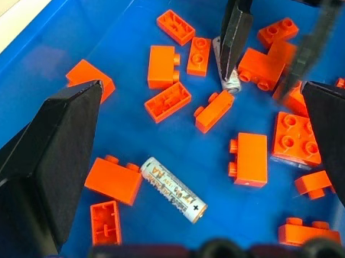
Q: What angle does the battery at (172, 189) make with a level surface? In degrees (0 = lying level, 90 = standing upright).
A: 2°
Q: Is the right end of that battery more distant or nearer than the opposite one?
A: Nearer
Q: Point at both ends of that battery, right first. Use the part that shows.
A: (201, 216) and (143, 163)
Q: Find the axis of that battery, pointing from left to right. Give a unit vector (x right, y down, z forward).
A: (0.75, 0.60, -0.28)
